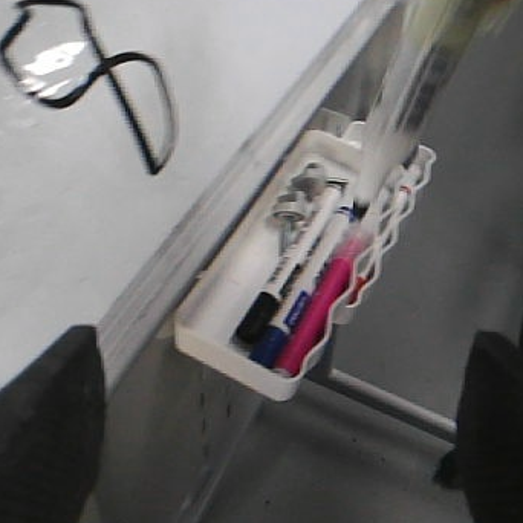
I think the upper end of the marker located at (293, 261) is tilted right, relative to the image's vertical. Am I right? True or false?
true
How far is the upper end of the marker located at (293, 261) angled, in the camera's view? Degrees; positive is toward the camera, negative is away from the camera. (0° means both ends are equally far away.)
-36
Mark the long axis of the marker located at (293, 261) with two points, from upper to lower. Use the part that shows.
(341, 184) and (243, 341)
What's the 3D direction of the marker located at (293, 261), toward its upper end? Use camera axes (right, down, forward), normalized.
x=0.46, y=-0.69, z=0.55
